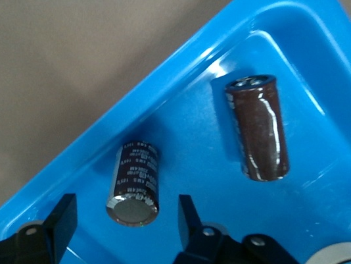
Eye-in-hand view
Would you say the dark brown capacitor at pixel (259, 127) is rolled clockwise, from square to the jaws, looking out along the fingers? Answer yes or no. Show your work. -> Ends: lower (268, 180); upper (251, 76)
Axis, upper to lower (right, down, forward): x=0.23, y=0.90, z=0.37
Fingers: x=-0.12, y=-0.14, z=0.98
Result: no
